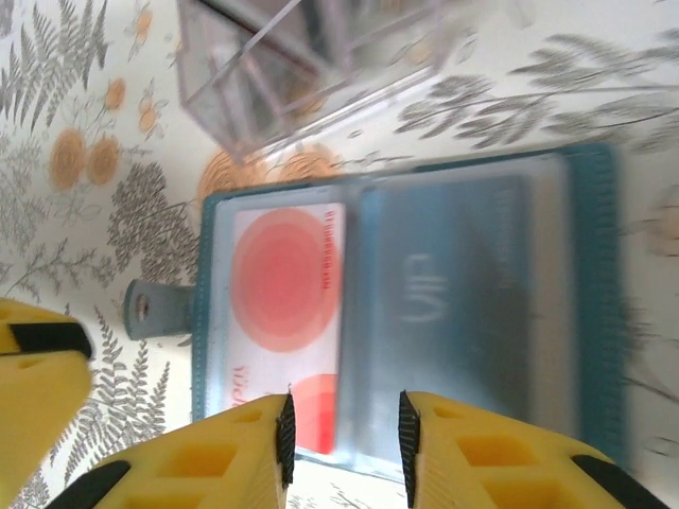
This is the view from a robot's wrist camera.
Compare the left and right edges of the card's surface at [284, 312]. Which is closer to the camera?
The right edge

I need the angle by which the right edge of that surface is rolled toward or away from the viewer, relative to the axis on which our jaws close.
Toward the viewer by 32°

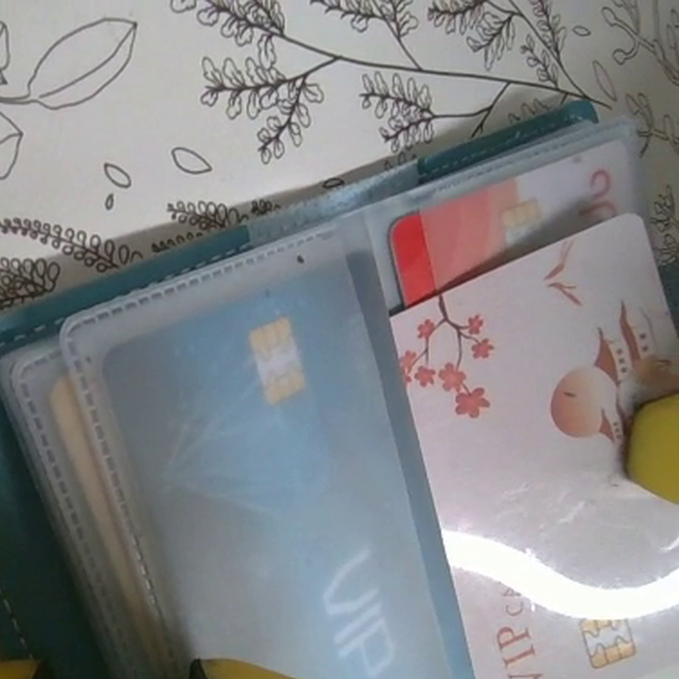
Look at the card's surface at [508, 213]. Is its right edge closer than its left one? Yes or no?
No

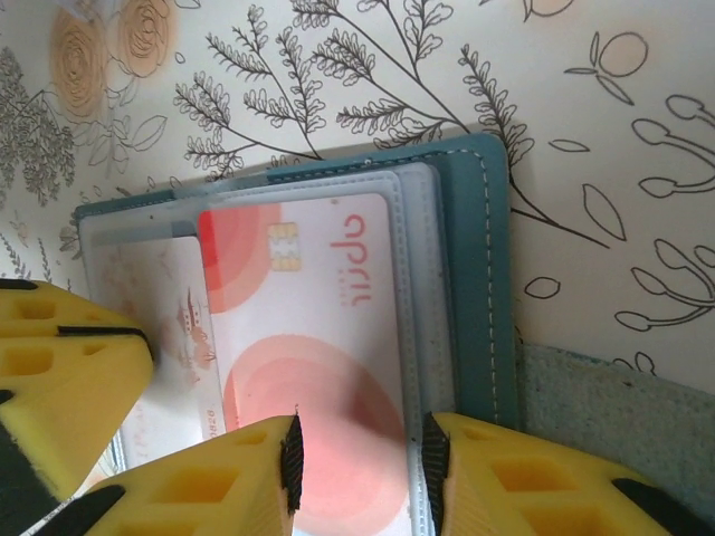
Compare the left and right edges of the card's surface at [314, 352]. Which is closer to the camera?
The right edge

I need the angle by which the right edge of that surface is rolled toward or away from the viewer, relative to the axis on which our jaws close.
Toward the viewer by 29°

